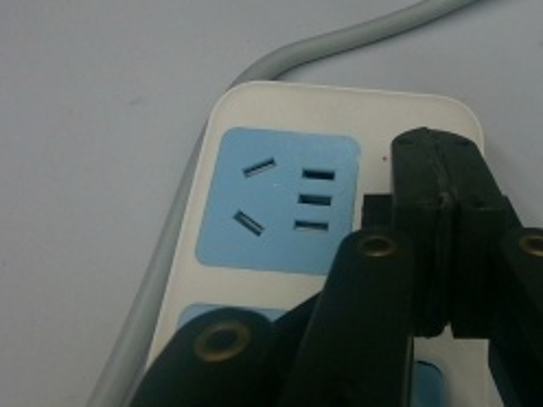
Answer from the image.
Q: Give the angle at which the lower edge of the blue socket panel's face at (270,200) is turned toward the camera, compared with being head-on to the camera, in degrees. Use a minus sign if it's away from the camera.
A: 17
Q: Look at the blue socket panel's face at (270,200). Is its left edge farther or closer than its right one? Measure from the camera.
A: farther
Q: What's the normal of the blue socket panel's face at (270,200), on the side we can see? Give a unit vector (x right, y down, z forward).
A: (-0.17, -0.29, -0.94)
